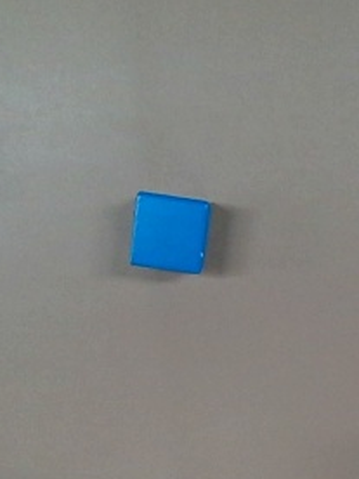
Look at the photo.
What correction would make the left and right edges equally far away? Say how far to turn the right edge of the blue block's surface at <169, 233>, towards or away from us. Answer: Turn it away from us by 5 degrees.
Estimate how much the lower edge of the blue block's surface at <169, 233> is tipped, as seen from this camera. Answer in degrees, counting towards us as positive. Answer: -3
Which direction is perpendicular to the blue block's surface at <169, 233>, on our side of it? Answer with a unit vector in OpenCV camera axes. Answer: x=-0.07, y=0.05, z=-1.00
